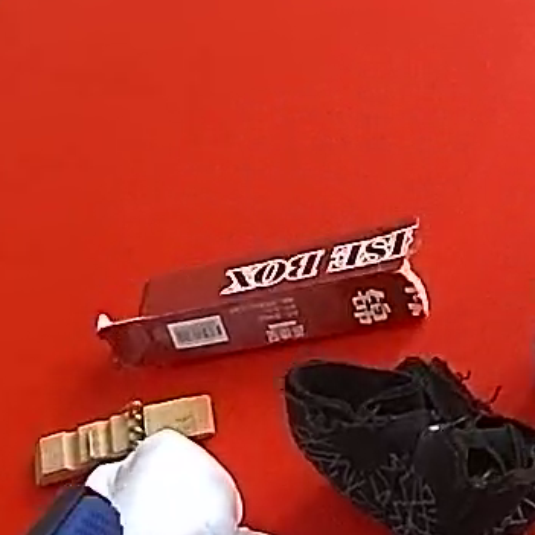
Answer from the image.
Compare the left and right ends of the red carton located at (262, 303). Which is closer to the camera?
right

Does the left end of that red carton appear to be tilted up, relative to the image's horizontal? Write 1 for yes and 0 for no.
0

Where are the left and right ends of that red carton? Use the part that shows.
(98, 338) and (427, 268)

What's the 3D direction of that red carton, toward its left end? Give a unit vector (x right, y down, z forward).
x=-0.93, y=0.21, z=0.31

